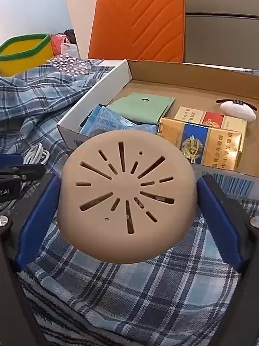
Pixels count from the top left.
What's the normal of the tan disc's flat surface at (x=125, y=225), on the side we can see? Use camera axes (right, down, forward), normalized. (-0.02, -0.45, -0.89)
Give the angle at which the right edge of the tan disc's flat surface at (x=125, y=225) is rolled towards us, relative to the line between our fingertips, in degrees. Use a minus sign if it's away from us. 2
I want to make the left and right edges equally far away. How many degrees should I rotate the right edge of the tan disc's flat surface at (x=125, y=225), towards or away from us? turn it 2 degrees away from us
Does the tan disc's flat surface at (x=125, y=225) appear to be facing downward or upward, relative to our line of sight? up
